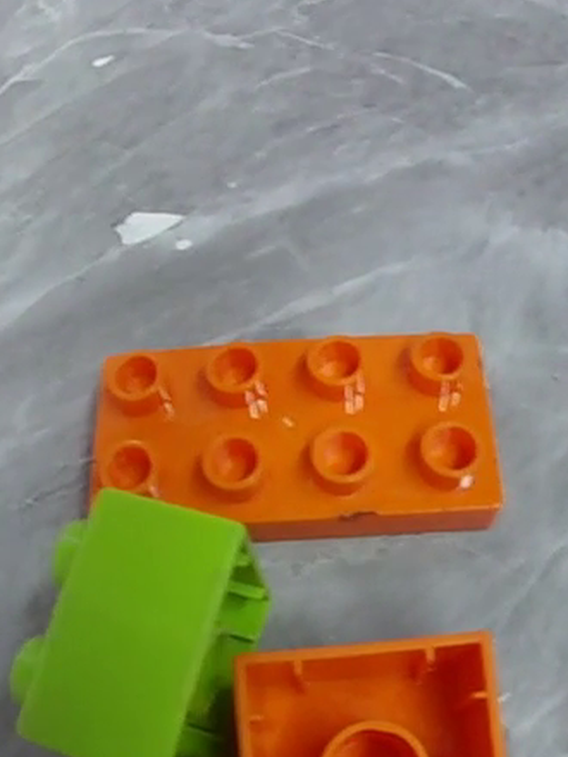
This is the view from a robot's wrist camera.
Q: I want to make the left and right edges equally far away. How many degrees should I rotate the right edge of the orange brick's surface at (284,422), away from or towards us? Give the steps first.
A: Normal (right, down, forward): (-0.07, -0.51, -0.86)
Result: Turn it away from us by 5 degrees.
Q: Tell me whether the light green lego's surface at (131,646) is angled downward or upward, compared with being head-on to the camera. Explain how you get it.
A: Normal (right, down, forward): (-0.08, -0.50, -0.86)
Result: Up.
